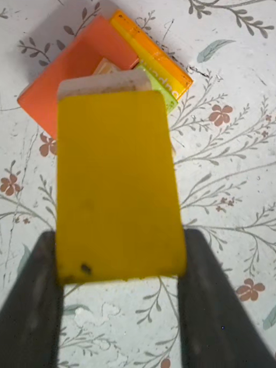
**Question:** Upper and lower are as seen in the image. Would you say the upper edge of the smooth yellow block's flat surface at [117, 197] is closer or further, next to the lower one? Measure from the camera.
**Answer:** further

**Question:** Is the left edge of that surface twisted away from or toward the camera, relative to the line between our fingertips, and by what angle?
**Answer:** 2° away

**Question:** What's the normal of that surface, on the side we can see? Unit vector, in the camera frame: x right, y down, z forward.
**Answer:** x=0.01, y=-0.19, z=-0.98

